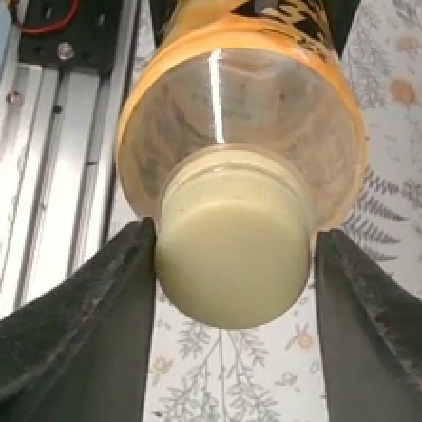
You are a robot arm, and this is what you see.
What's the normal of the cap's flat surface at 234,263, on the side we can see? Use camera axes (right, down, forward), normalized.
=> (-0.01, 0.42, -0.91)
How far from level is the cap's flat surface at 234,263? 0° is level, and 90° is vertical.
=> 44 deg
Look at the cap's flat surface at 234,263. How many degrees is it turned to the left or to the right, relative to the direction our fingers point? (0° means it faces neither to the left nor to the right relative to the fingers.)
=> right by 2 deg
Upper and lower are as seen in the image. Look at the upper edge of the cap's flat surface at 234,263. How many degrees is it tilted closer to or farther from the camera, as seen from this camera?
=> closer by 29 deg
